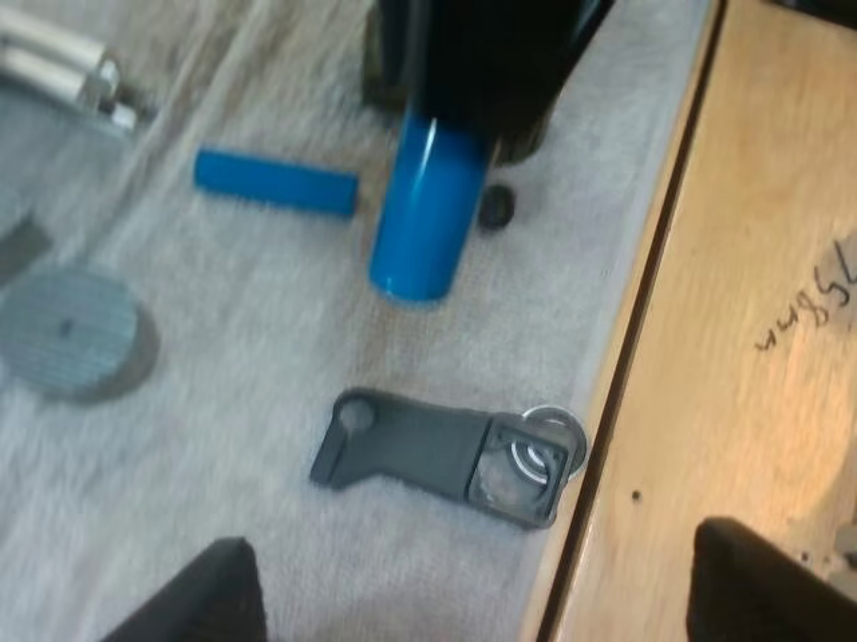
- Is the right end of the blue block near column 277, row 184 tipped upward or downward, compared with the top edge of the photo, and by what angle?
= down by 10 deg
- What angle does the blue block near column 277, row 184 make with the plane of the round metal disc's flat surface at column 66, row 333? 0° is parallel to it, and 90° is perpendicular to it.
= 1 deg
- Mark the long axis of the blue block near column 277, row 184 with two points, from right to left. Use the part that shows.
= column 357, row 198 and column 194, row 168
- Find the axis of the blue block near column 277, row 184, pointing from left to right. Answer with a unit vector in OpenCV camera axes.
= x=0.99, y=0.17, z=0.03
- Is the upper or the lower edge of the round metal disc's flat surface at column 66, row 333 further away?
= upper
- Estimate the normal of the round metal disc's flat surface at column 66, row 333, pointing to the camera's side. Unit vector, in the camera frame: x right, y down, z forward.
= x=0.05, y=-0.28, z=-0.96
